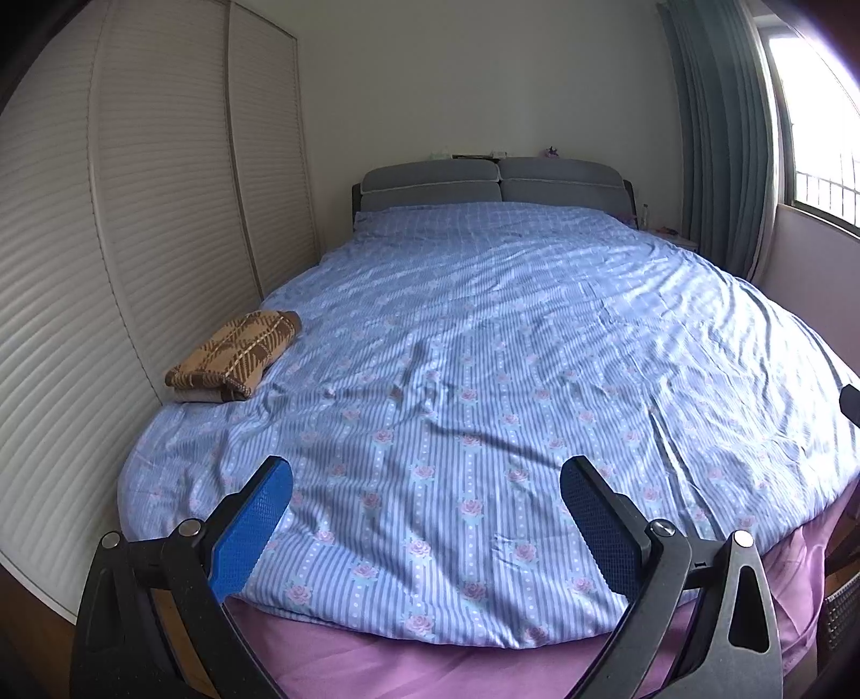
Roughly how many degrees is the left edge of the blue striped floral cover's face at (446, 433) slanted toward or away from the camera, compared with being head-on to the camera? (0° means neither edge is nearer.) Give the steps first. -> Normal (right, down, forward): (-0.09, -0.84, -0.54)
Result: 4° away from the camera
